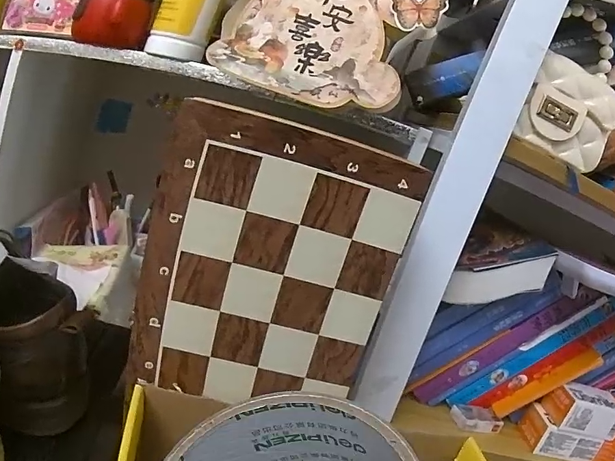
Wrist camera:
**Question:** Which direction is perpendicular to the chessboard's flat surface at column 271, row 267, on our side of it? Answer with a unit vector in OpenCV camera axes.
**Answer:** x=0.03, y=0.25, z=-0.97

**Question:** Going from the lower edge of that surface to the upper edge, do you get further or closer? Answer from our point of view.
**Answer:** closer

